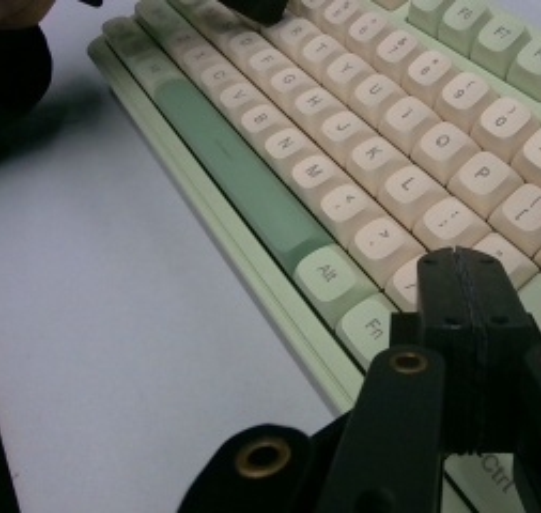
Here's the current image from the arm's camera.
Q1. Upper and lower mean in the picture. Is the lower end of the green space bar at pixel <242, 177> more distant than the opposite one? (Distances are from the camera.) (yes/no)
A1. no

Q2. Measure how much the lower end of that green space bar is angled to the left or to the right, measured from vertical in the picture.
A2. 40° right

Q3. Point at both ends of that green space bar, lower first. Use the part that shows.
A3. <310, 258> and <164, 83>

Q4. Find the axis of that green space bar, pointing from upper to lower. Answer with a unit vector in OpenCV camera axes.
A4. x=0.46, y=0.62, z=-0.63

